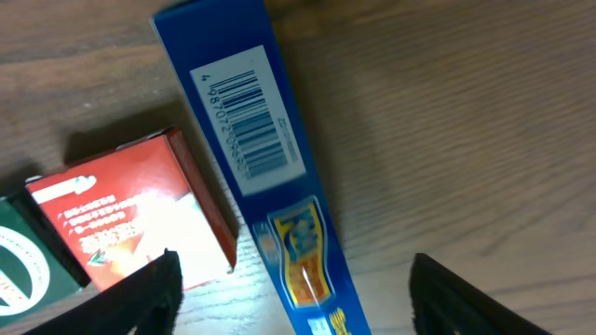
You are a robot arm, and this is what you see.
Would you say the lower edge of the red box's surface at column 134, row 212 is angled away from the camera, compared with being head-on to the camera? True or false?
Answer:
True.
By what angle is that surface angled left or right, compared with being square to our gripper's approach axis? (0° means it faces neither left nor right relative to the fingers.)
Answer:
9° right.
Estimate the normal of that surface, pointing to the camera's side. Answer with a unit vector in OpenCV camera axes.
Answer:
(0.15, 0.30, -0.94)
